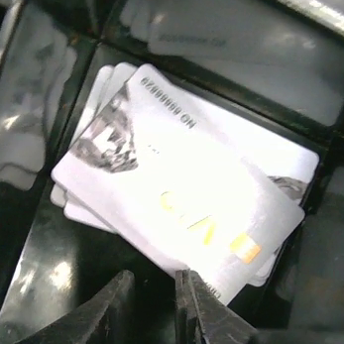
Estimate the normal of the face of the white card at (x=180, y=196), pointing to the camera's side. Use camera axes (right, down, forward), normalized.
x=0.12, y=0.05, z=-0.99
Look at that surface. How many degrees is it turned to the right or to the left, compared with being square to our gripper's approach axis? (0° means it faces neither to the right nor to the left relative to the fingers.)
7° right
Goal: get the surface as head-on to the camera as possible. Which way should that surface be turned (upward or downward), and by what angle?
turn it 7° up
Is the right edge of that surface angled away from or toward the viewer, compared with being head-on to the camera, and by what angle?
8° away
